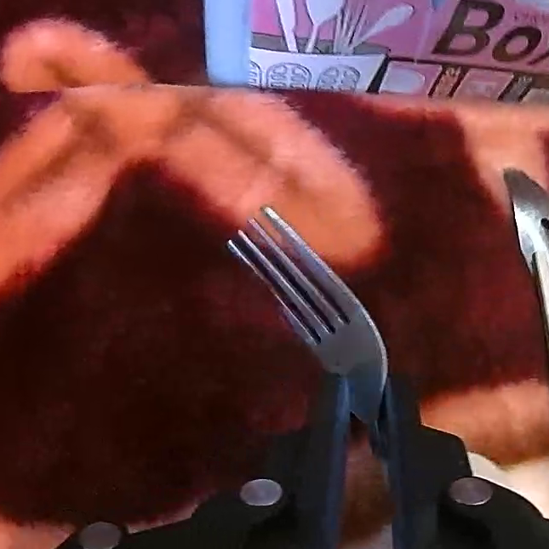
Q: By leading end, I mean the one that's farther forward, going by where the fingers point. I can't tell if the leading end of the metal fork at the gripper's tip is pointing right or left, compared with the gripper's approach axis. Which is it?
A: left
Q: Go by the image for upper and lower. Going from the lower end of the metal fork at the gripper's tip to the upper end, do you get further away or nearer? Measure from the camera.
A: further away
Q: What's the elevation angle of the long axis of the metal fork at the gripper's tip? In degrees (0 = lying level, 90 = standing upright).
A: 9 degrees
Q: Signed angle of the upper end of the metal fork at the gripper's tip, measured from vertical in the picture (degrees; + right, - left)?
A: -37
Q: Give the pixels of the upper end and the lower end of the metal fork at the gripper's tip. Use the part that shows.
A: <251, 216> and <395, 406>
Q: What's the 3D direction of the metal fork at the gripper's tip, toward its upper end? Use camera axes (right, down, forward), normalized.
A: x=-0.53, y=-0.73, z=0.43
